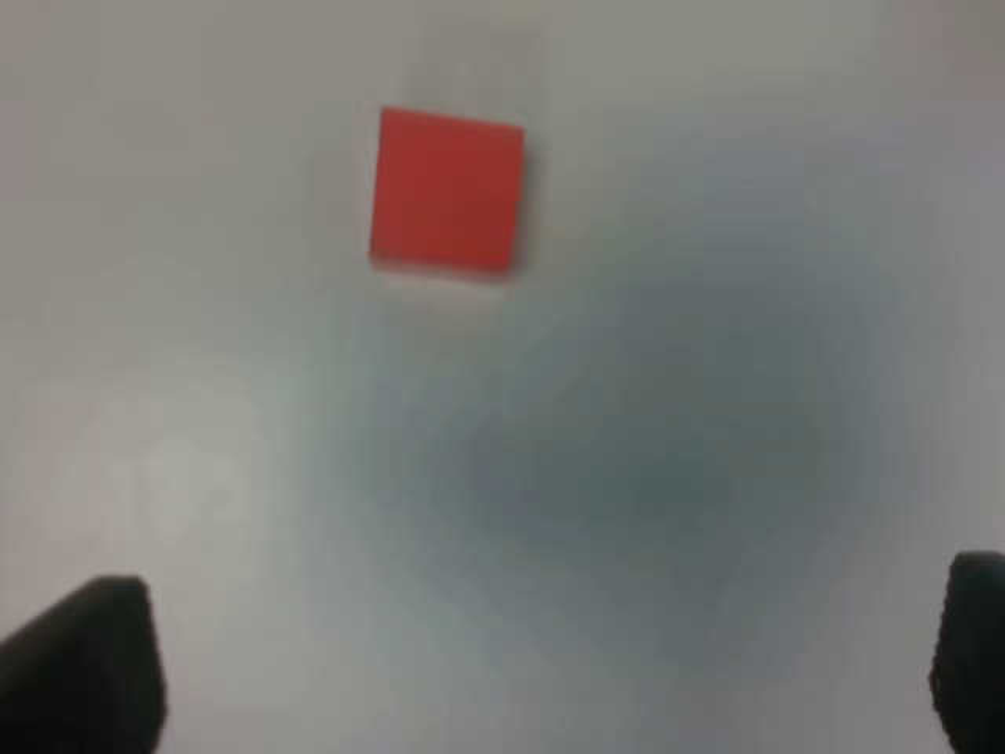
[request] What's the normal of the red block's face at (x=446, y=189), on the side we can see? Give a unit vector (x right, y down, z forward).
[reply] [0.10, 0.00, -0.99]
